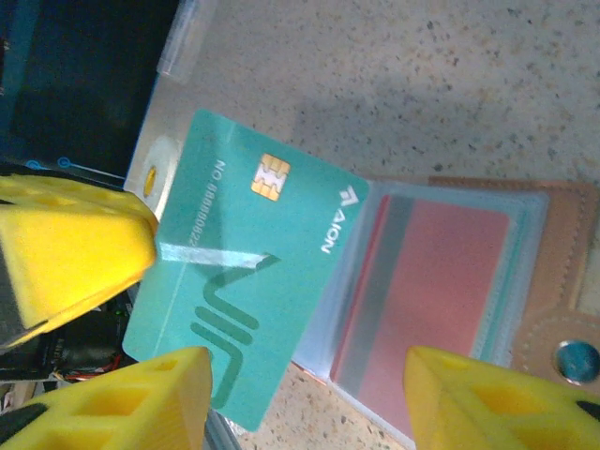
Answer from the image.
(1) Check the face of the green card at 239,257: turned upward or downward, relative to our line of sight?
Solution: Down.
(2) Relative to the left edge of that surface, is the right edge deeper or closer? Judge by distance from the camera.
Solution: Closer.
